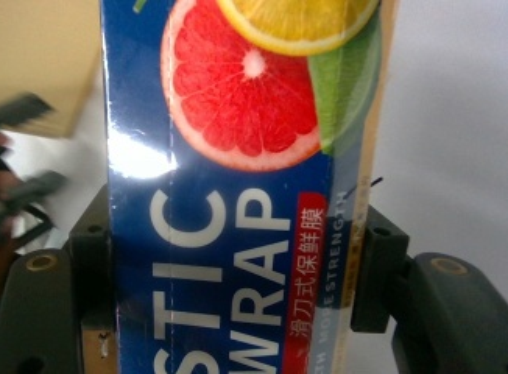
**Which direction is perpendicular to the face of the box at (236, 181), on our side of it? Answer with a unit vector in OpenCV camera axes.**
(0.05, 0.25, -0.97)

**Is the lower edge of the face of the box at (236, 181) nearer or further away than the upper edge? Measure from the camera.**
further away

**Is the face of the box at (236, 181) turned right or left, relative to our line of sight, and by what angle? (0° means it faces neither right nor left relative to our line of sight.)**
0°

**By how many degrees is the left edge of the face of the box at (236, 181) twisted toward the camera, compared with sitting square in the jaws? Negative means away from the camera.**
-8

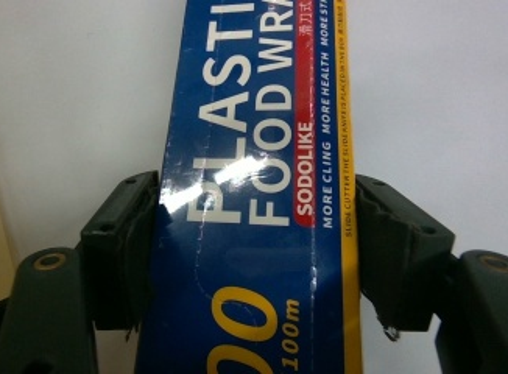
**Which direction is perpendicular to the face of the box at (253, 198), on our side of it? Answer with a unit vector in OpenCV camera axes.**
(-0.05, -0.33, -0.94)

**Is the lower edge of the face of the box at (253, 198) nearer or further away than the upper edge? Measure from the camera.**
nearer

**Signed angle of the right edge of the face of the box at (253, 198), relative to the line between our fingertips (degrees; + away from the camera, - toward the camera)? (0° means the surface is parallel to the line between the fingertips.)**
-8

